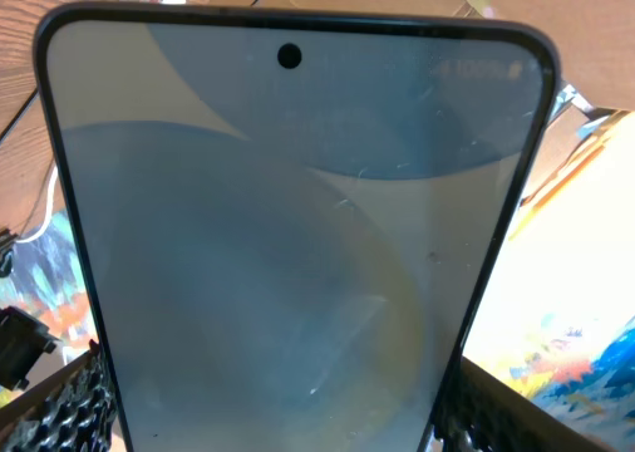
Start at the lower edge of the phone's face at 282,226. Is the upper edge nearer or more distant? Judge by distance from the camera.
nearer
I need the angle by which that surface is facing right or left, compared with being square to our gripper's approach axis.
3° left
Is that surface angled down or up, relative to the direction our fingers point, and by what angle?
1° down
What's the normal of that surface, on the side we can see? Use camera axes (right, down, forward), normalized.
(0.03, 0.45, -0.89)
